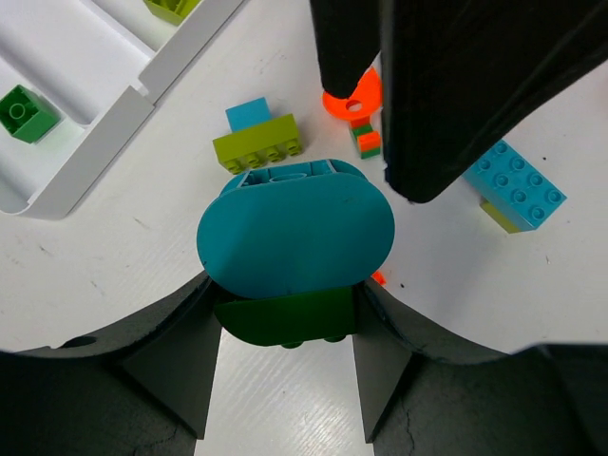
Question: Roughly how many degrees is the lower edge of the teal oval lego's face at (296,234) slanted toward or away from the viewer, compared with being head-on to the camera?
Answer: 18° away from the viewer.

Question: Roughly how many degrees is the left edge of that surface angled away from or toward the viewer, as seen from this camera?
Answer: 2° toward the viewer.

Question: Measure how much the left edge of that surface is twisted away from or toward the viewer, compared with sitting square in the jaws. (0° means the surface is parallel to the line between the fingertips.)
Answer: 3° toward the viewer.

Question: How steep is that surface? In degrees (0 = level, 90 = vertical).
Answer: 23°.

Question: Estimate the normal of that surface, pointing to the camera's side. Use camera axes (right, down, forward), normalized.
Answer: (0.04, 0.30, -0.95)

